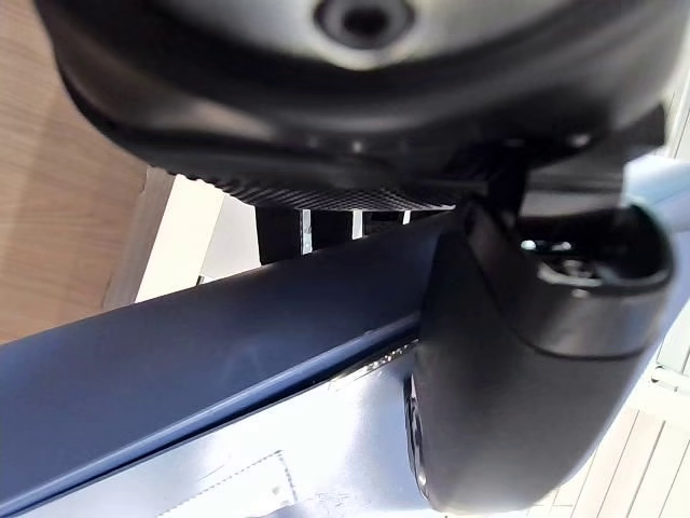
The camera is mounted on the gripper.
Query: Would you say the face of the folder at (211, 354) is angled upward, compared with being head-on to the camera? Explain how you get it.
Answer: Normal (right, down, forward): [-0.03, -0.59, -0.80]
Result: yes
